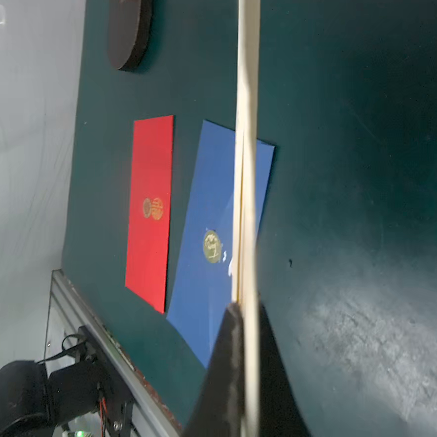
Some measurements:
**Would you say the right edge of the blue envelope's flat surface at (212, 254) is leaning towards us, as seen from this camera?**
yep

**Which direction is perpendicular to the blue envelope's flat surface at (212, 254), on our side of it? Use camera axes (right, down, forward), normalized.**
[-0.78, 0.06, -0.63]

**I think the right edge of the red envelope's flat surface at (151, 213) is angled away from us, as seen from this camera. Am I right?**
nope

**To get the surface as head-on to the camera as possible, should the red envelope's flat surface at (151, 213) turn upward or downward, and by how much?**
turn it up by 4°

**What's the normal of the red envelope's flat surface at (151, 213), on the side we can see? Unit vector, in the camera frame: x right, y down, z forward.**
[-0.77, 0.06, -0.64]

